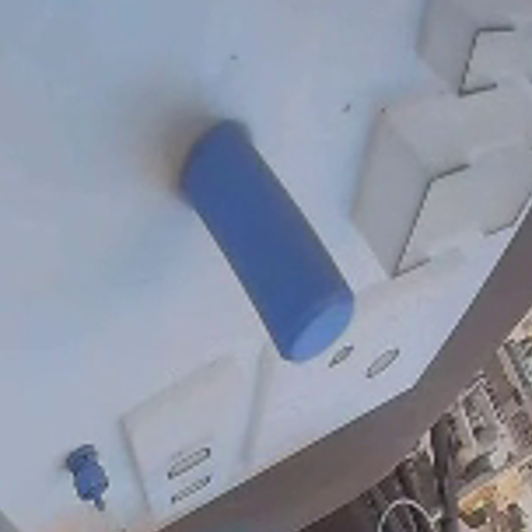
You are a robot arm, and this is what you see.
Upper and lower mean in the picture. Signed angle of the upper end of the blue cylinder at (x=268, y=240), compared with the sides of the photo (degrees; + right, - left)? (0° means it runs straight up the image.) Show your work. Ends: upper (x=195, y=146); lower (x=332, y=342)
Result: -35
